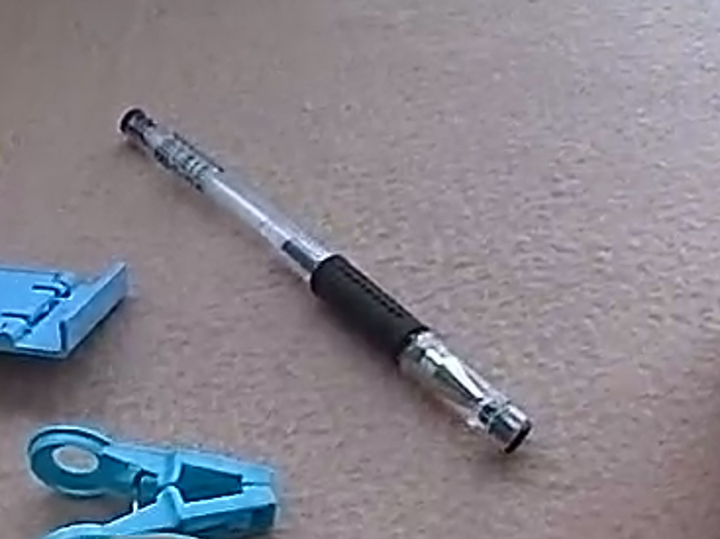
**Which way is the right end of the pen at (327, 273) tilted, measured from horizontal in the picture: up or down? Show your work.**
Ends: right (521, 443); left (125, 113)
Result: Down.

